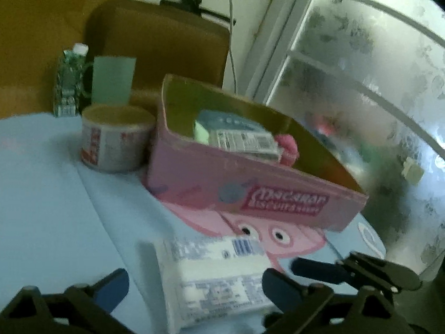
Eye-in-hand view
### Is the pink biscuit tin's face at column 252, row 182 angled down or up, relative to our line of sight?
Down

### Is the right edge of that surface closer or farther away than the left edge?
Farther away

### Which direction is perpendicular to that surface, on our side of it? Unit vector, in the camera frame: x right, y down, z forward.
(0.19, 0.52, -0.83)

